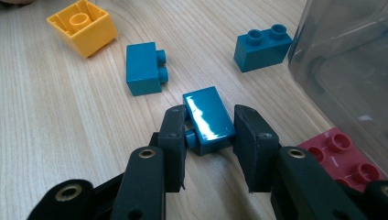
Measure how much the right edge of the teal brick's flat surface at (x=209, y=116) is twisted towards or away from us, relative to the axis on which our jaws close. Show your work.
Normal (right, down, forward): [-0.02, -0.55, -0.84]
Line between the fingertips: [1.00, 0.01, 0.01]
Result: towards us by 2 deg
